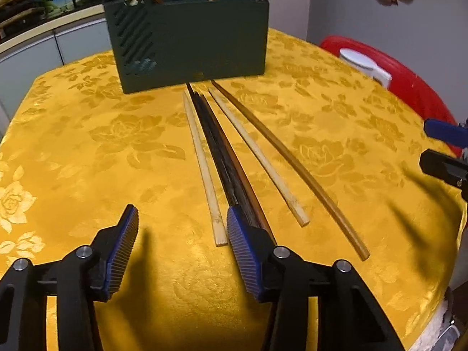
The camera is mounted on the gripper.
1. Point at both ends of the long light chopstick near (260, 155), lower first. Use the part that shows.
(305, 225) and (208, 89)
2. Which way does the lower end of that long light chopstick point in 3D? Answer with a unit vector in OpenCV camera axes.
[0.40, 0.71, -0.57]
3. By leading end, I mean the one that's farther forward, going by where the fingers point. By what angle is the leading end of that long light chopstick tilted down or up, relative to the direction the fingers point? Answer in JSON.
{"direction": "up", "degrees": 27}
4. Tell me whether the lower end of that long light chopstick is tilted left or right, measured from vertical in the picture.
right
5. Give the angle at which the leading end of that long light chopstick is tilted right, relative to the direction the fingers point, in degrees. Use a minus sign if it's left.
-16
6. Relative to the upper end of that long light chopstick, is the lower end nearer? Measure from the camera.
yes
